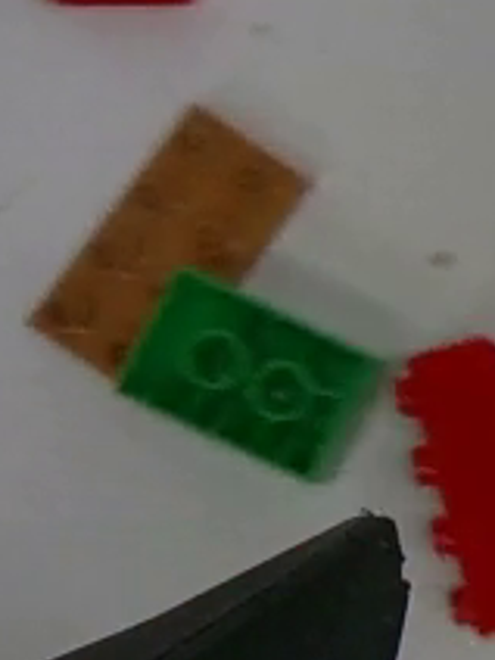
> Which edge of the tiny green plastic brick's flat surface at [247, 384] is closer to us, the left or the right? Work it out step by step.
Normal (right, down, forward): x=-0.28, y=-0.10, z=-0.95
Result: right
